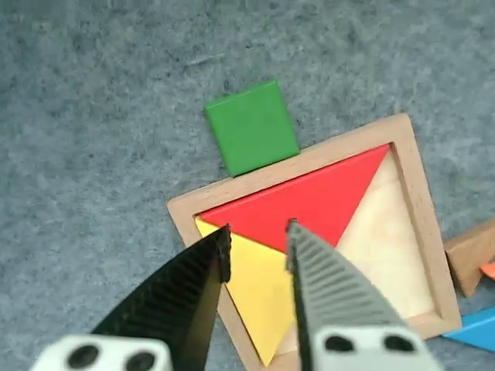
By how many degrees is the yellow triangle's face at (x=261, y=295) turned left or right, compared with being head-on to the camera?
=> 1° left
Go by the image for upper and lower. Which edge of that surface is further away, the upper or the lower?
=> the lower edge
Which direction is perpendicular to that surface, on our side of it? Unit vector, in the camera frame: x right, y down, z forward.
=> (-0.05, 0.29, -0.95)
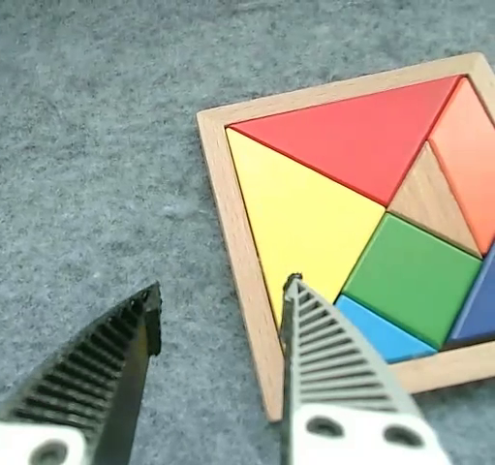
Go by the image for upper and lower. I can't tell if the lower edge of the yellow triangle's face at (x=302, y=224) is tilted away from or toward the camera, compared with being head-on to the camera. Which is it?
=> toward the camera
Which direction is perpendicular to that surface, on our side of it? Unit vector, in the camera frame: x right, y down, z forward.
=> (0.00, -0.36, -0.93)
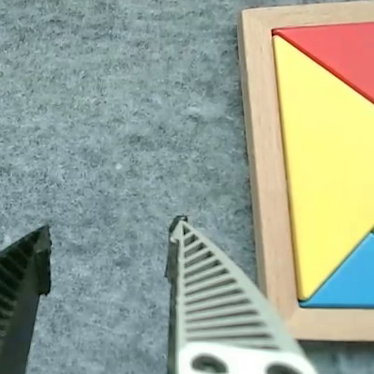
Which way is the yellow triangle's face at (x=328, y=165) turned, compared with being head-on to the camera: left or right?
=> right
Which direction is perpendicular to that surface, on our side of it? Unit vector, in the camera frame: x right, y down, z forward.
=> (0.07, -0.19, -0.98)
